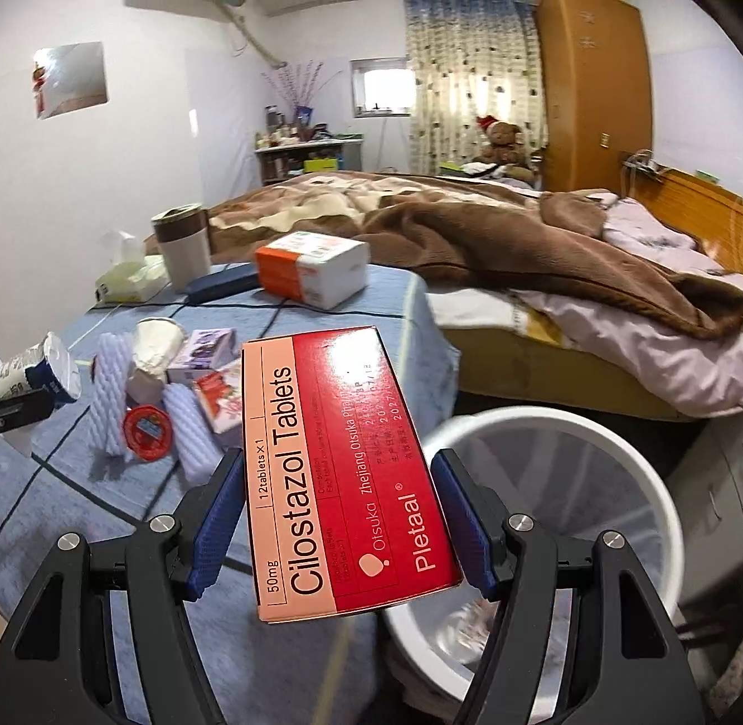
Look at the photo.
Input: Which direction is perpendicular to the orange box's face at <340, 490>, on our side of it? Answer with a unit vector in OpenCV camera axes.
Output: (0.08, -0.67, -0.74)
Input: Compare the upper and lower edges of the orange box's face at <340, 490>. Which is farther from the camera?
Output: upper
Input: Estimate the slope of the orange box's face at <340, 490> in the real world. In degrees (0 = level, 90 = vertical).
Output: 11 deg
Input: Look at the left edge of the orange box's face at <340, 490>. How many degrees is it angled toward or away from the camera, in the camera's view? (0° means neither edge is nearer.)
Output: 1 deg toward
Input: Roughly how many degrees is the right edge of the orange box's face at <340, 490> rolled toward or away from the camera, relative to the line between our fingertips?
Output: 0 deg
